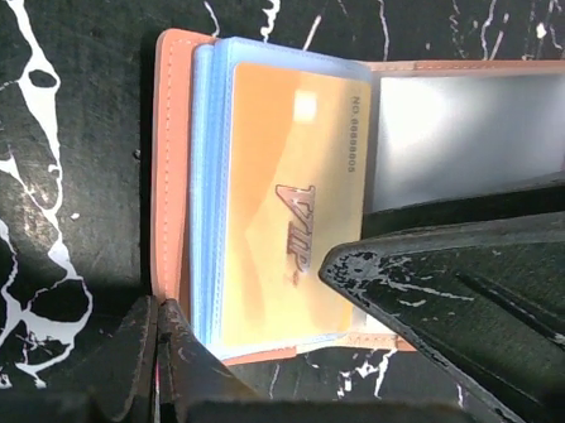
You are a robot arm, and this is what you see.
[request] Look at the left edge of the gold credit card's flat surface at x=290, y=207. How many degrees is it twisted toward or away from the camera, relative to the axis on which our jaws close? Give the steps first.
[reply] Normal (right, down, forward): [0.62, 0.08, -0.78]
Line between the fingertips: [0.97, 0.02, 0.24]
Result: Toward by 25°.
